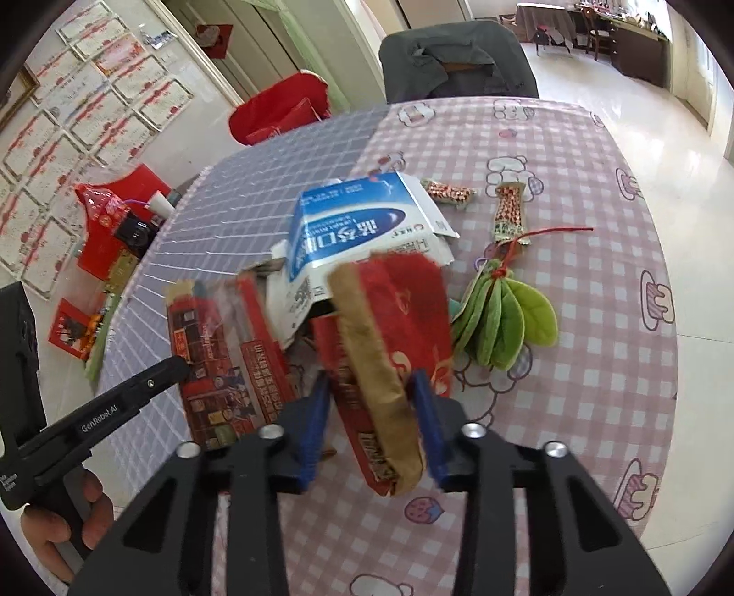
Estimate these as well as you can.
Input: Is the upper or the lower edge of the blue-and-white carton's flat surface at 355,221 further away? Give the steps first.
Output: Normal (right, down, forward): [-0.14, -0.46, -0.88]
Result: upper
